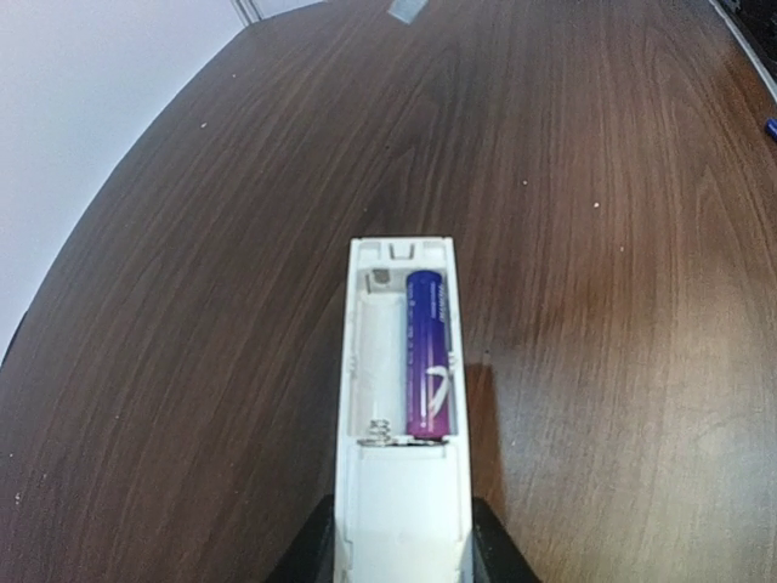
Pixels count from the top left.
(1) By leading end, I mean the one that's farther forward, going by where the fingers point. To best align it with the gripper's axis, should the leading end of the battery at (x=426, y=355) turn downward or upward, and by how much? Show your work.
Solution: Ends: upper (x=425, y=271); lower (x=426, y=439)
Axis, lower to upper (right, down, forward): x=0.04, y=-0.84, z=0.54
Fingers: x=0.03, y=-0.38, z=0.92
Result: turn it down by 35 degrees
